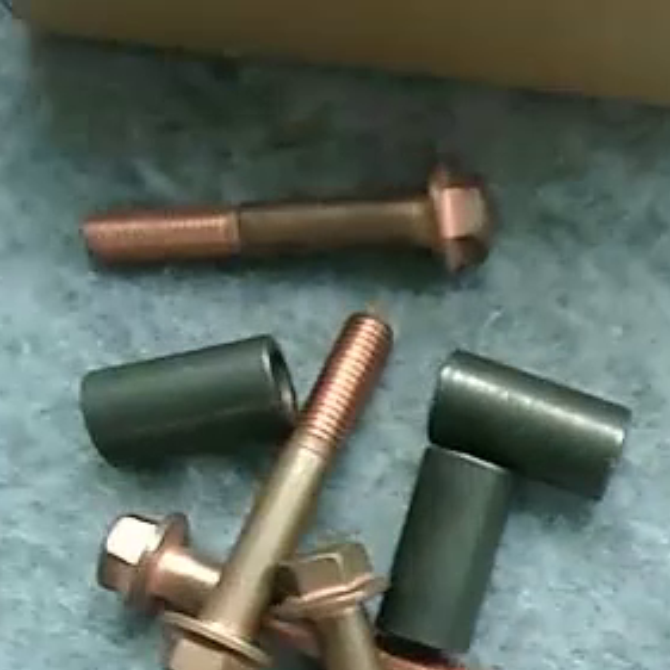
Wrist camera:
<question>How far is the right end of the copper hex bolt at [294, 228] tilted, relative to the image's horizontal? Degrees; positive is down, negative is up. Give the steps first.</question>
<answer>Ends: right [490, 215]; left [83, 241]
Result: -4</answer>
